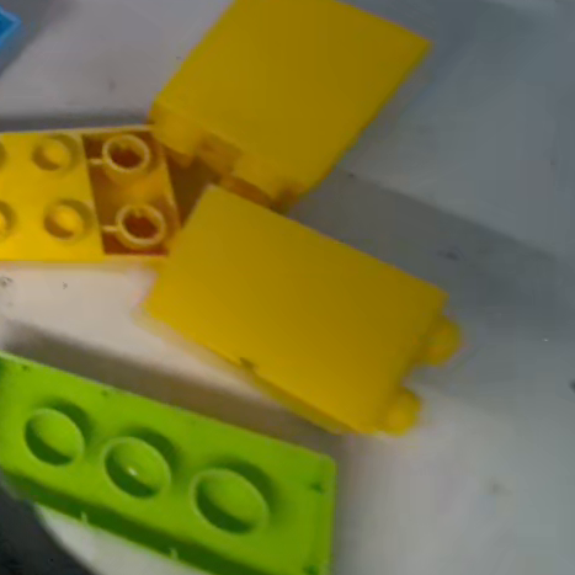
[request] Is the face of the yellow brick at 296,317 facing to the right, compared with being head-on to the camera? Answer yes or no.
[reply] Yes
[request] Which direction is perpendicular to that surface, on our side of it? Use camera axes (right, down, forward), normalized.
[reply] (0.17, -0.13, -0.98)
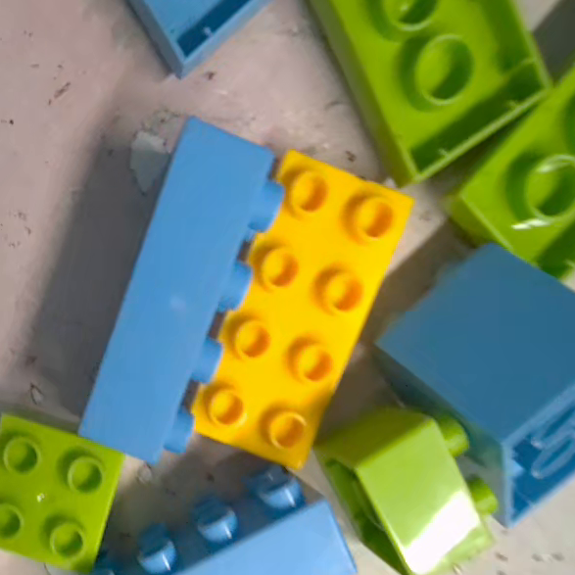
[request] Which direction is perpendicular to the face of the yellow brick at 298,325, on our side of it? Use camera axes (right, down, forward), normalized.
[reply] (0.27, -0.02, -0.96)
